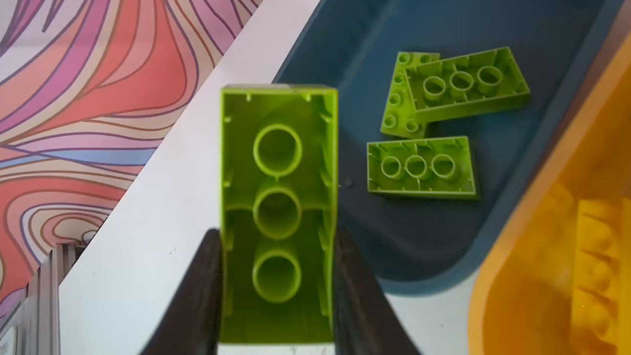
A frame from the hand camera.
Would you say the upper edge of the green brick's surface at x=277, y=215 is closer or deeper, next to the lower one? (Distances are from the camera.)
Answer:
closer
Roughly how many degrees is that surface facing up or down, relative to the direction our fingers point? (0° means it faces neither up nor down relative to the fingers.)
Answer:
up by 27 degrees
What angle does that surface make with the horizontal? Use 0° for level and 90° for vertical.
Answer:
52 degrees
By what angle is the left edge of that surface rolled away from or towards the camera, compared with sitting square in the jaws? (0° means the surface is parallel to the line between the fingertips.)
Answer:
towards by 1 degree
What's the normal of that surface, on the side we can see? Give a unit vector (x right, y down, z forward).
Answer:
(0.15, 0.32, -0.94)
